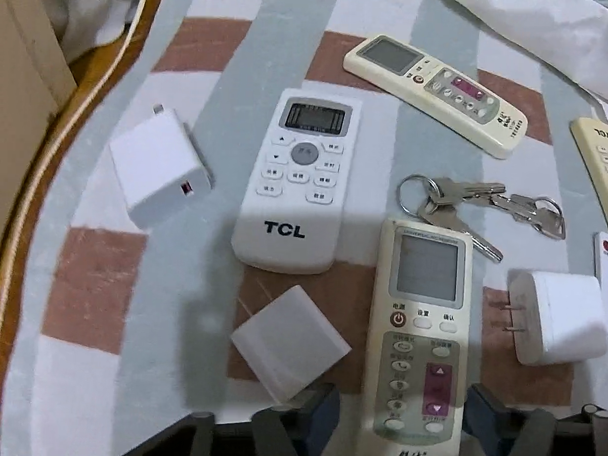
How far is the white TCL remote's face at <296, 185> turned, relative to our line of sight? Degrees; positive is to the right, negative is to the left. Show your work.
Normal (right, down, forward): x=0.03, y=-0.43, z=-0.90
Result: 1
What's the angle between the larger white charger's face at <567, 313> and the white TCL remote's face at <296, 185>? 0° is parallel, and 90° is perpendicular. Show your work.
Normal (right, down, forward): x=0.04, y=-0.40, z=-0.91
Other normal: x=0.03, y=-0.43, z=-0.90
Result: 2 degrees.
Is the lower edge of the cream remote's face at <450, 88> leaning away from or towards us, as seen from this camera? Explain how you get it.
Normal (right, down, forward): x=0.00, y=-0.42, z=-0.91
Result: Towards.
